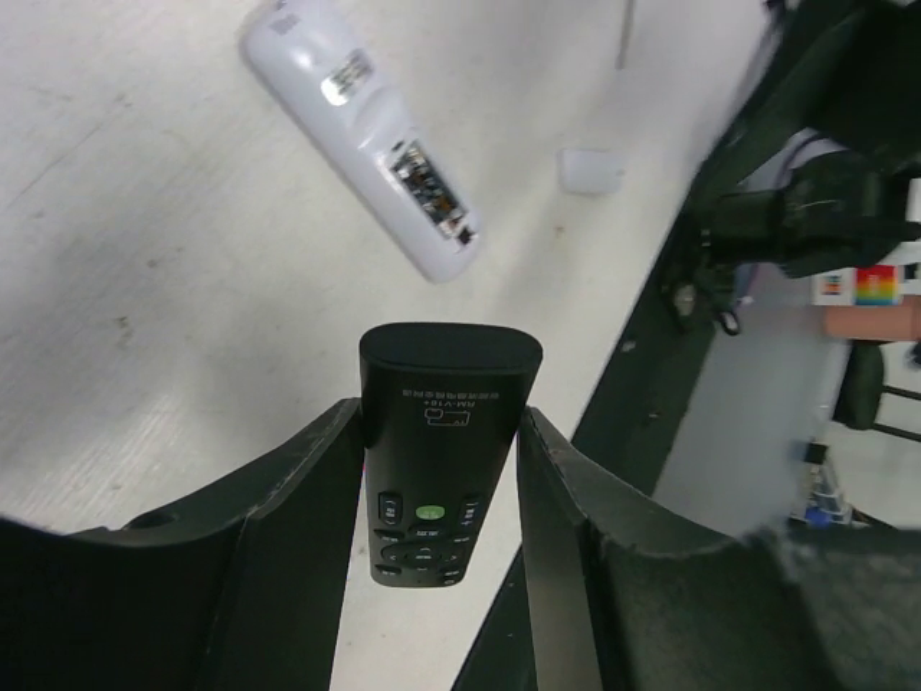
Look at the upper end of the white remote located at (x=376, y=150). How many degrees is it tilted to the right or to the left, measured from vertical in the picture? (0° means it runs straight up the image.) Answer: to the left by 36°
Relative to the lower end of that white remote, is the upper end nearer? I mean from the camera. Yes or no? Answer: yes
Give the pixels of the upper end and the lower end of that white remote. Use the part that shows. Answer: (x=272, y=6) and (x=462, y=271)
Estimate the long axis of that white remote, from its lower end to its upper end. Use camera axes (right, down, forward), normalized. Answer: [-0.51, -0.63, -0.58]
